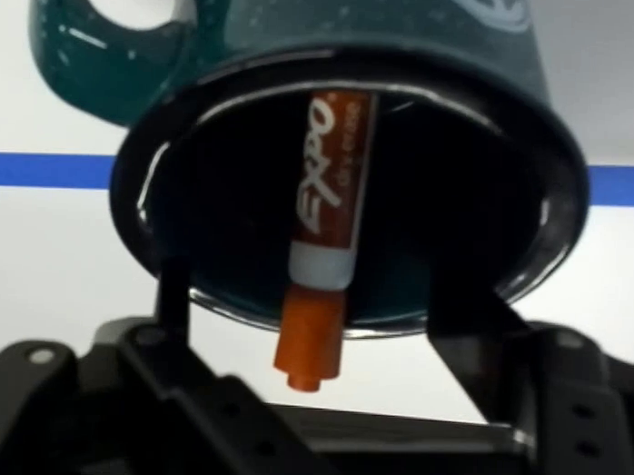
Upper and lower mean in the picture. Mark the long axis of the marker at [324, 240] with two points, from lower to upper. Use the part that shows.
[304, 392] and [344, 88]

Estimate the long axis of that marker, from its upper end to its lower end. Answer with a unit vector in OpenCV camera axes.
x=-0.12, y=0.97, z=0.20

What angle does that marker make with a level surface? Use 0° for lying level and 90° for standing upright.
43°

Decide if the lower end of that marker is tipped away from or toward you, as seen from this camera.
away from me

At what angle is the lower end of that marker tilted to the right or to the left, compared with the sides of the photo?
7° to the left

